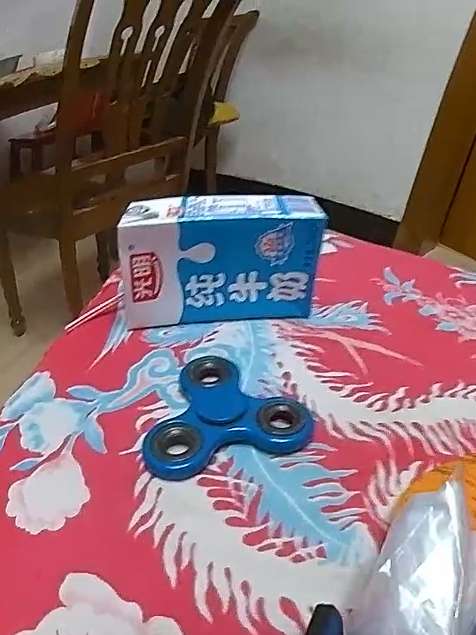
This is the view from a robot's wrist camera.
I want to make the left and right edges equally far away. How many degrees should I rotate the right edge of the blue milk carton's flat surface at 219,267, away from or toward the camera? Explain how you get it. Normal (right, down, forward): (0.08, 0.51, -0.85)
Result: Turn it toward the camera by 2°
